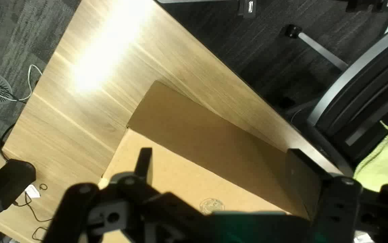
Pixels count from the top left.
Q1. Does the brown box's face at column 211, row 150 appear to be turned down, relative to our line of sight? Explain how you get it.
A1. Normal (right, down, forward): [0.50, -0.75, -0.43]
Result: No

